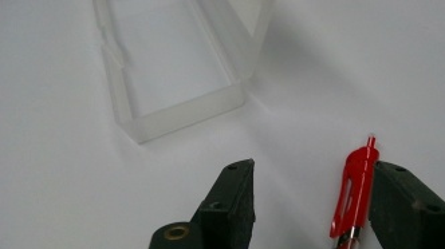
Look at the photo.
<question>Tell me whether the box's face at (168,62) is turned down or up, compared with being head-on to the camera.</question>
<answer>Up</answer>
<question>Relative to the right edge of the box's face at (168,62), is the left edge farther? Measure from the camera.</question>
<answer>Yes</answer>
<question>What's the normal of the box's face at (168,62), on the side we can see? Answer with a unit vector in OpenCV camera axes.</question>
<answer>[-0.23, -0.60, -0.77]</answer>
